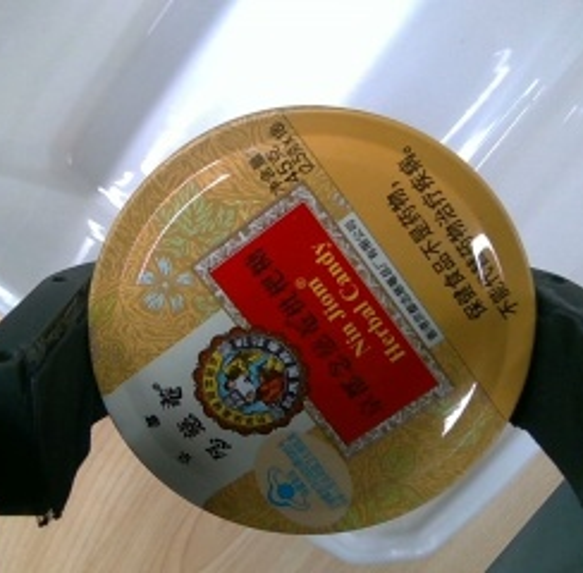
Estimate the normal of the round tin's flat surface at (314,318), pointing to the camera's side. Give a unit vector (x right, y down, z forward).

x=0.06, y=0.21, z=-0.98

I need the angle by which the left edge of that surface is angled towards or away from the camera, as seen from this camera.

6 degrees towards the camera.

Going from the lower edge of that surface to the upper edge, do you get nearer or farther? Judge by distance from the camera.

Nearer.

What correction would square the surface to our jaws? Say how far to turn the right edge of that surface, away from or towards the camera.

Turn it 1 degree away from the camera.

